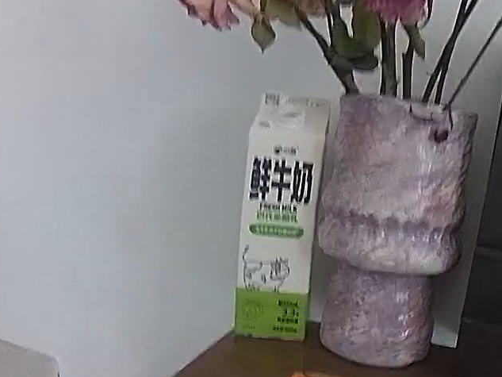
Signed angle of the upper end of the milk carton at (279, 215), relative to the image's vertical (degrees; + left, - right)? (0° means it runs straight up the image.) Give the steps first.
Ends: upper (294, 95); lower (270, 337)
Result: -6

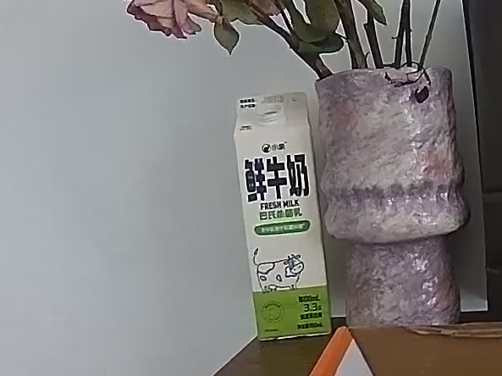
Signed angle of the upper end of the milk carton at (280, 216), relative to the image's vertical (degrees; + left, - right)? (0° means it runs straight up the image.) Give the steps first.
Ends: upper (266, 95); lower (296, 337)
Result: 7

